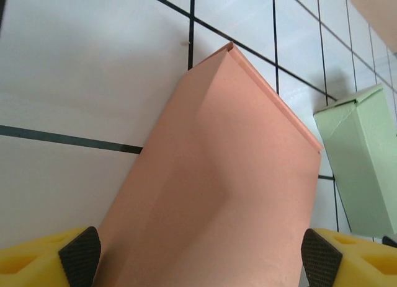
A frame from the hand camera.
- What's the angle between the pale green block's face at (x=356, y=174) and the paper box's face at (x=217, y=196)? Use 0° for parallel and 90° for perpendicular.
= 88°
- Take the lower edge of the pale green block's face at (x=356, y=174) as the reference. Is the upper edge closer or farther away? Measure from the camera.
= closer
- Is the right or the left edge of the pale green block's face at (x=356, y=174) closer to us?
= right
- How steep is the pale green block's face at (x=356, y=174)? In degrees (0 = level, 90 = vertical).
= 89°
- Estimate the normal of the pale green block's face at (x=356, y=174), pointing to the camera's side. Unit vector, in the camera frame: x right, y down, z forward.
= (-0.70, 0.37, -0.61)
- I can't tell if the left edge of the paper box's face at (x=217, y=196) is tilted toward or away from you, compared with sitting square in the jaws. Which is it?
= toward
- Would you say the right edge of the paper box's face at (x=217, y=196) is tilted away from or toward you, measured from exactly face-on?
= away
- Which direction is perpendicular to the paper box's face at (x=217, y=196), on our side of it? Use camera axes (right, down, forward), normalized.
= (0.62, -0.17, -0.76)
